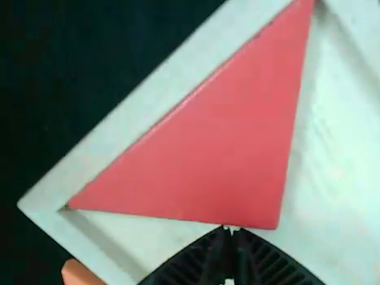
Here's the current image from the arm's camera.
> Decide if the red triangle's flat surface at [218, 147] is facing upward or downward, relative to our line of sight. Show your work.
Normal (right, down, forward): [-0.19, 0.28, -0.94]
Result: Downward.
